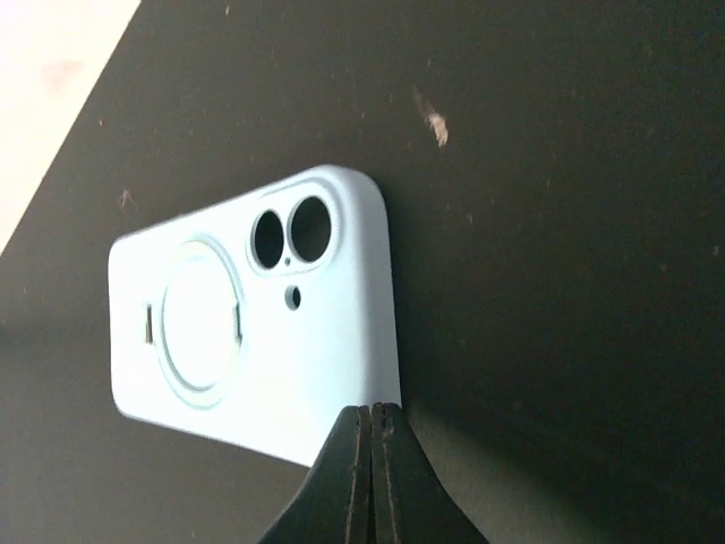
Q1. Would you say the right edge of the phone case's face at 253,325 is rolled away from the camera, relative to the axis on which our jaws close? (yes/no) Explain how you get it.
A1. Normal (right, down, forward): [-0.65, -0.02, -0.76]
Line between the fingertips: [1.00, -0.01, -0.01]
Result: No

